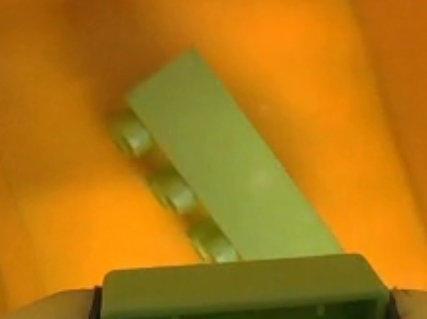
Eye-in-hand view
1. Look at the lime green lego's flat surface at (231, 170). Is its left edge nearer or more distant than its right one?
nearer
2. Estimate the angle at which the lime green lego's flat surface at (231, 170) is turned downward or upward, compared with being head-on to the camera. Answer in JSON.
{"direction": "up", "degrees": 1}
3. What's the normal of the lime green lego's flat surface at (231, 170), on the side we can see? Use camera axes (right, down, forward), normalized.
(0.29, -0.03, -0.96)
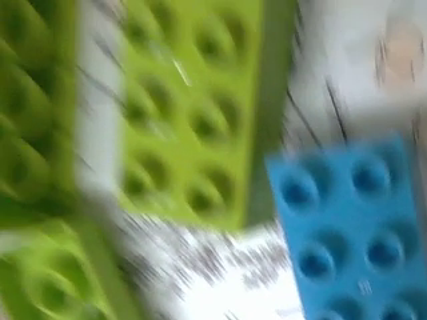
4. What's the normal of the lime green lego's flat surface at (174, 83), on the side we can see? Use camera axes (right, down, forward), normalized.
(-0.42, 0.05, -0.91)
